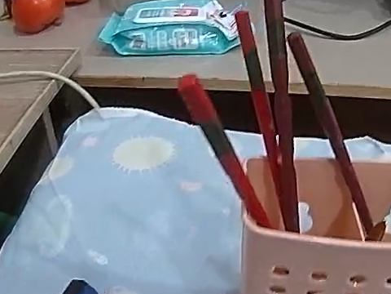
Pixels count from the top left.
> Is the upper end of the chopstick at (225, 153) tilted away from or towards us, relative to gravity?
Towards
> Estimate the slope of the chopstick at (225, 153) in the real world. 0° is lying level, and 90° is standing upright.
68°
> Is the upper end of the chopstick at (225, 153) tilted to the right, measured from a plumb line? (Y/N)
N
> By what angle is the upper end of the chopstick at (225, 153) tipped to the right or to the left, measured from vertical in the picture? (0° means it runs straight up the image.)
28° left
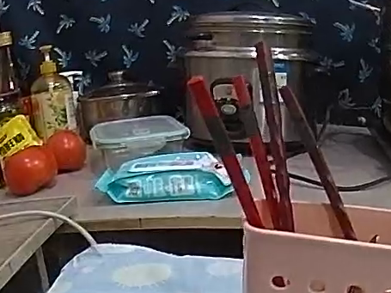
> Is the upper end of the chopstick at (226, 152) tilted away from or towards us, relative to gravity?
Towards
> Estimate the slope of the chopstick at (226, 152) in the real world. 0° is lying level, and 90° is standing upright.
68°
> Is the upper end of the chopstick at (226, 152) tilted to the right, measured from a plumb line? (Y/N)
N
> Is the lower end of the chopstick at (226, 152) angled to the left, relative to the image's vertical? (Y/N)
N
